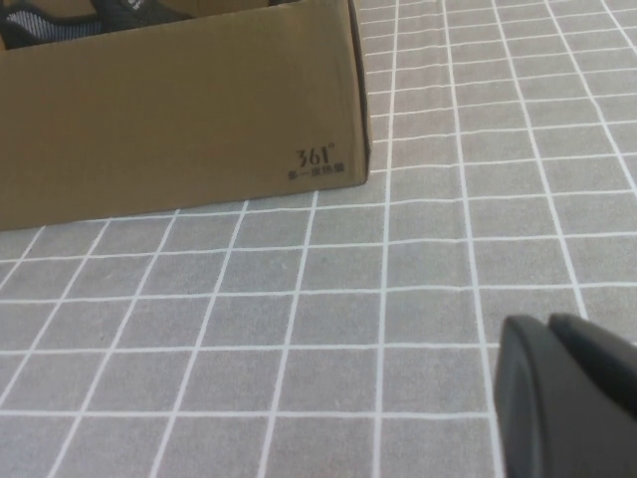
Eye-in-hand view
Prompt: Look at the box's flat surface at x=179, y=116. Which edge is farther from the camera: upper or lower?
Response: Lower

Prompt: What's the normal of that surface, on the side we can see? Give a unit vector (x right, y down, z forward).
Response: (0.01, 0.69, -0.73)

